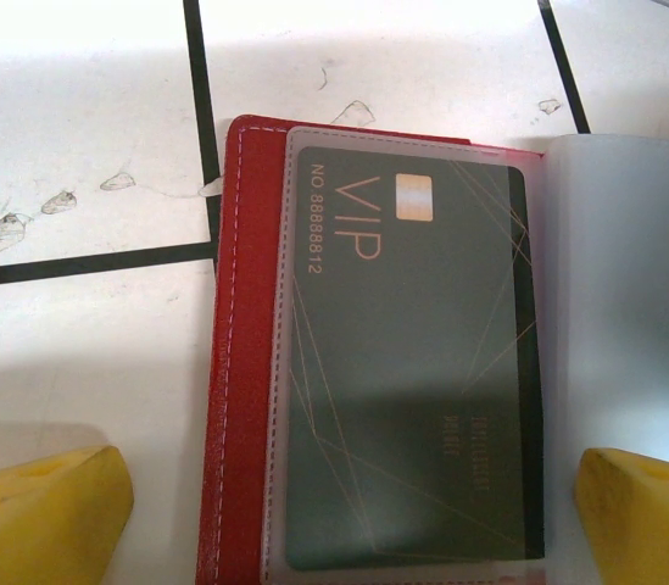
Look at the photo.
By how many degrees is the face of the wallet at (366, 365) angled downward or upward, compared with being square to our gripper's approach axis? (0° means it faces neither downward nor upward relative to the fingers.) up by 40°
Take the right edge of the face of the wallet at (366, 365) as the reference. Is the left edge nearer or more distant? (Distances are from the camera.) nearer
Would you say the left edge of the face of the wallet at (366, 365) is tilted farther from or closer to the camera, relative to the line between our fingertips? closer
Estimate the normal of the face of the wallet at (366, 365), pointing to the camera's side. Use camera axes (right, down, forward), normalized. x=0.12, y=-0.24, z=-0.96
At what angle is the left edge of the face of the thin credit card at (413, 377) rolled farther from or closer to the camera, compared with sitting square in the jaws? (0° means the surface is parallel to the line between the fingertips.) closer by 9°
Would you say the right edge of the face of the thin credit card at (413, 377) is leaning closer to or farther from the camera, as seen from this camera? farther
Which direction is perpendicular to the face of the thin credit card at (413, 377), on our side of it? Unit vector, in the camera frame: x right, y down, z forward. x=0.13, y=-0.24, z=-0.96
